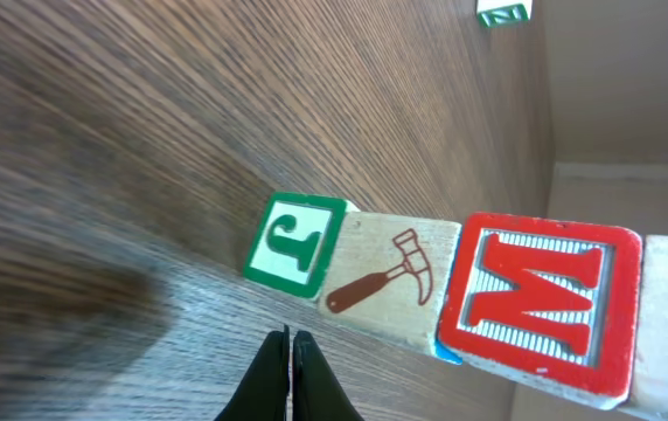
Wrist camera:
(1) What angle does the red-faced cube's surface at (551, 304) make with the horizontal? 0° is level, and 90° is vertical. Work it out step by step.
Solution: Normal (right, down, forward): (-0.45, -0.46, -0.77)
Up: (0.83, 0.10, -0.55)
Result: 90 deg
